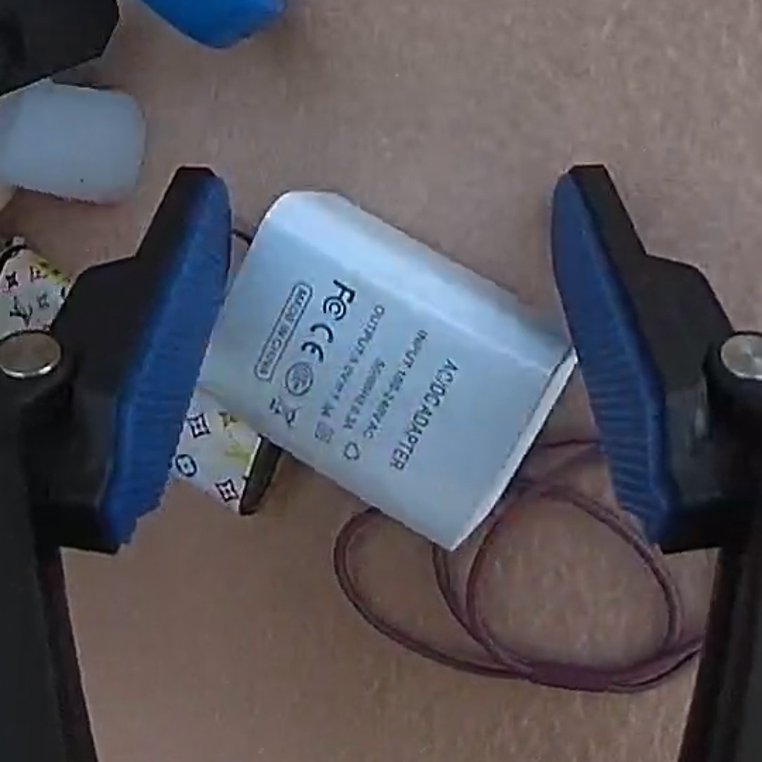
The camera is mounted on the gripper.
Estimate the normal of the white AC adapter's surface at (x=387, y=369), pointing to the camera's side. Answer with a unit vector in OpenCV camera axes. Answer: (-0.36, 0.18, -0.92)
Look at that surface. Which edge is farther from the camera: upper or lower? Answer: Lower.
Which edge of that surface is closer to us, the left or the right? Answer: Right.
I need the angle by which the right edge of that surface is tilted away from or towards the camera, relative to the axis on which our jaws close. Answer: 21° towards.
